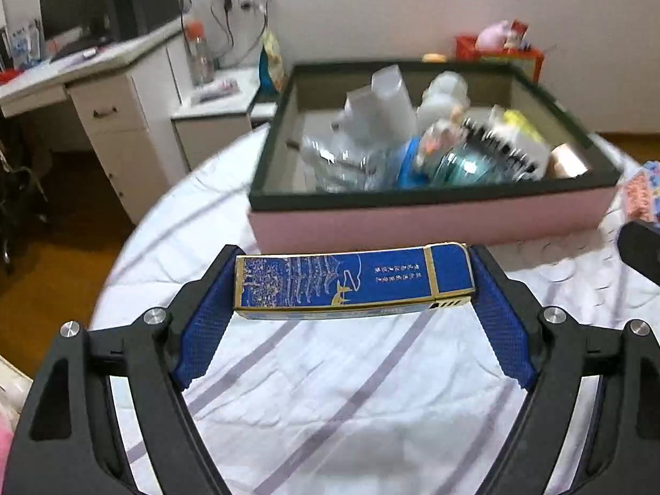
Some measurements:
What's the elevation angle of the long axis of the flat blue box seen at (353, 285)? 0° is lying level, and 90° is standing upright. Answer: 1 degree.
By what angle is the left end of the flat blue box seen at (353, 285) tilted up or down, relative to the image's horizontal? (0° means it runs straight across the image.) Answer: 4 degrees down.
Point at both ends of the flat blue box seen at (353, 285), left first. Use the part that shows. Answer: (230, 288) and (476, 270)
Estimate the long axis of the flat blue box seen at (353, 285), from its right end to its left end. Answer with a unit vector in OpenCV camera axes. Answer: x=-1.00, y=0.07, z=0.05
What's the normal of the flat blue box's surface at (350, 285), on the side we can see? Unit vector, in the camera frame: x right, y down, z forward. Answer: x=-0.07, y=-0.38, z=-0.92
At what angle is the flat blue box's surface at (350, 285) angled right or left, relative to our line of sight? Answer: 1 degree left.
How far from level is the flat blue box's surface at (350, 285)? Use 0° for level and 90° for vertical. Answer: 17 degrees.
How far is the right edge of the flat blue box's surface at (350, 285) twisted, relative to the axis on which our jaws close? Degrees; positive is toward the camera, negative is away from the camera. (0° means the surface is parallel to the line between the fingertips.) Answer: 1
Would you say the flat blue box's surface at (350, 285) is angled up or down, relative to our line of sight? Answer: Up.
